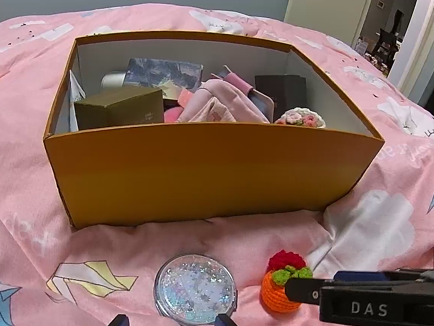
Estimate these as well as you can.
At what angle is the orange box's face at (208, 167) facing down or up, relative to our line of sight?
down by 45 degrees
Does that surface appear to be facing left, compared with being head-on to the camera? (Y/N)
N
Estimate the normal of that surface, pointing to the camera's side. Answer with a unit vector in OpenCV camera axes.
(0.25, 0.68, -0.69)
